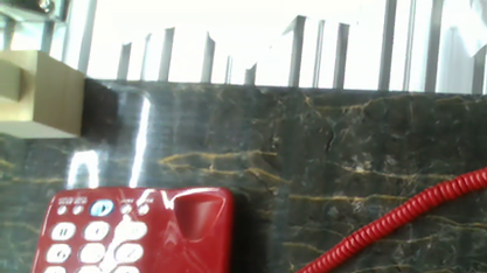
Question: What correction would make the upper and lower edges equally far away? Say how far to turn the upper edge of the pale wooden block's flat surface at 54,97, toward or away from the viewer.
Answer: turn it 3° toward the viewer

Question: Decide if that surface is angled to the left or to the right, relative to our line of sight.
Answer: right

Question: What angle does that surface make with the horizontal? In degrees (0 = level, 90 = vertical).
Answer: 89°

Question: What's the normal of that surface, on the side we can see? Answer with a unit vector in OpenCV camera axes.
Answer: (0.95, 0.01, -0.32)

